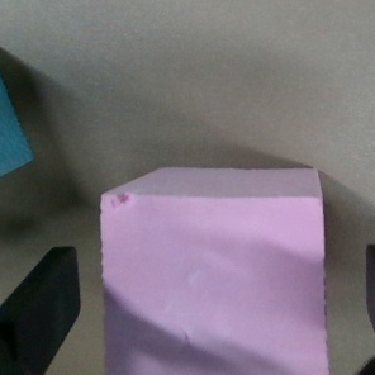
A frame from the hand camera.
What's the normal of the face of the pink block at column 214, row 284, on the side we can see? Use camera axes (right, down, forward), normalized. x=-0.24, y=0.13, z=-0.96
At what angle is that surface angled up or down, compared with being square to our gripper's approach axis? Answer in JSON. {"direction": "up", "degrees": 12}
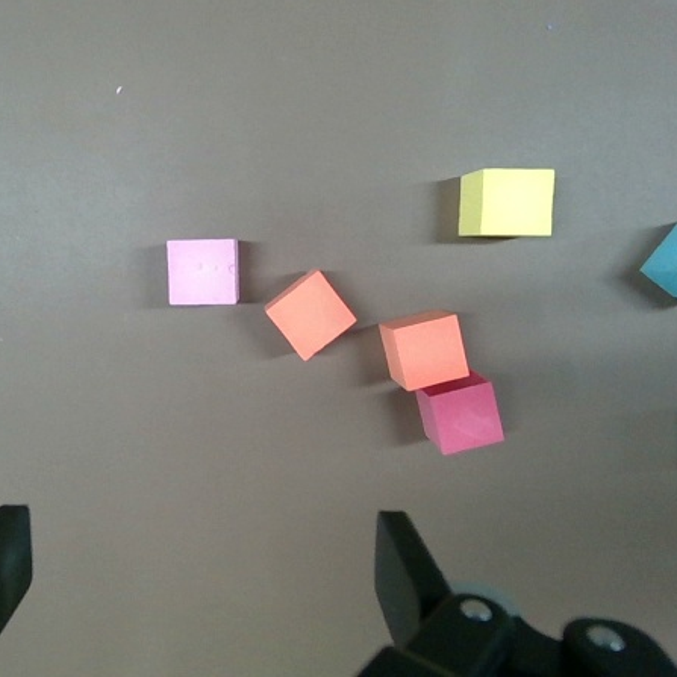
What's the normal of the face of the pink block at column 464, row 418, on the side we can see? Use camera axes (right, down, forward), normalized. x=0.13, y=0.14, z=-0.98
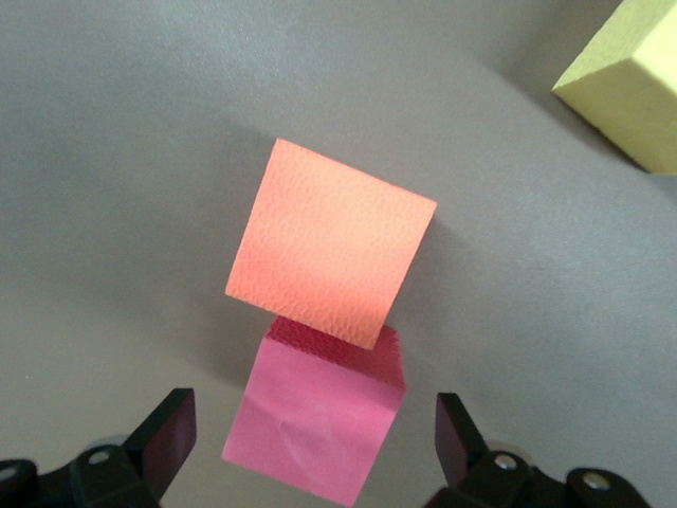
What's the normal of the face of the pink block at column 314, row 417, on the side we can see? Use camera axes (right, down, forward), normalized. x=-0.07, y=0.19, z=-0.98
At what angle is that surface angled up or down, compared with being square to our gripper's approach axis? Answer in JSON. {"direction": "down", "degrees": 7}
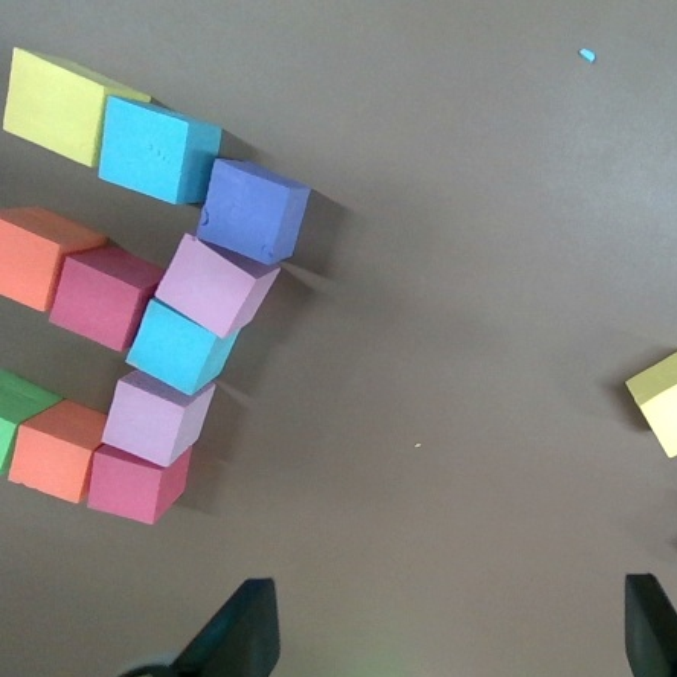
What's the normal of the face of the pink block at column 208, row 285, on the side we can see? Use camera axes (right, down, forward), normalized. x=-0.23, y=0.27, z=-0.93
